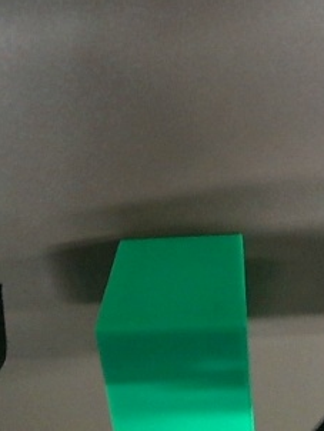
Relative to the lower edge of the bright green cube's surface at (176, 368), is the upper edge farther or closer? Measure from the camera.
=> closer
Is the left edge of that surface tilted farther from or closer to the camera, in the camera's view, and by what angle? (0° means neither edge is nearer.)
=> farther by 7°
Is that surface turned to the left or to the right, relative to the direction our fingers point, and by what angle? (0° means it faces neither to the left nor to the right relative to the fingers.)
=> left by 3°
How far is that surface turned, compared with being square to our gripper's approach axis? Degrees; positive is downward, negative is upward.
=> 8
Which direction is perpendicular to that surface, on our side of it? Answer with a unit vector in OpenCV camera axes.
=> [-0.12, 0.46, -0.88]
